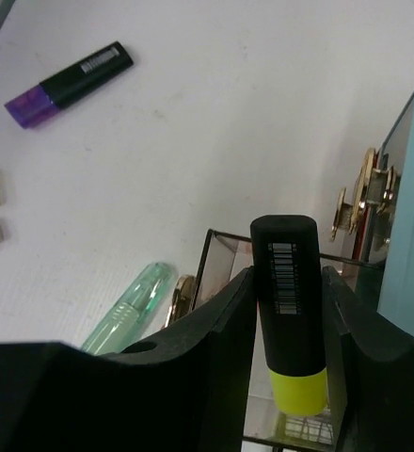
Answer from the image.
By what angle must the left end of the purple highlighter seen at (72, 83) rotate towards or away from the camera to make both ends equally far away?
turn it 2 degrees towards the camera

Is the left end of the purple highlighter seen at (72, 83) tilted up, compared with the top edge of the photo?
no

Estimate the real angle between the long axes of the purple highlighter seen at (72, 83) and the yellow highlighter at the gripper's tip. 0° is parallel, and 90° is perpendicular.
66 degrees

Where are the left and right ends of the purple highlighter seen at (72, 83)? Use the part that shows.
(13, 118) and (126, 51)

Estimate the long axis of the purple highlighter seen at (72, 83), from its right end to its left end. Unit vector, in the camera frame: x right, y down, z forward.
x=-0.79, y=0.61, z=-0.01

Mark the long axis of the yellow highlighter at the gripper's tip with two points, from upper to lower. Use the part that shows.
(280, 214) and (302, 416)

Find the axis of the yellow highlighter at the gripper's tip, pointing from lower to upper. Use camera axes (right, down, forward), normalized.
x=-0.18, y=-0.91, z=-0.38

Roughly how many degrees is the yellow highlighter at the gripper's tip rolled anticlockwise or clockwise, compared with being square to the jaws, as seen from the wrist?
4 degrees anticlockwise

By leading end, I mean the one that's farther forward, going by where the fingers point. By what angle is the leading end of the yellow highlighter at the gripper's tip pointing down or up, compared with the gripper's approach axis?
65 degrees up

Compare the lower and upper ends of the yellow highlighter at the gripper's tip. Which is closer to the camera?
upper

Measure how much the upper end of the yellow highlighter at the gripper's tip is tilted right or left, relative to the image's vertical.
6 degrees left

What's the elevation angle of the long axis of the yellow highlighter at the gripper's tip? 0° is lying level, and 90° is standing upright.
35 degrees

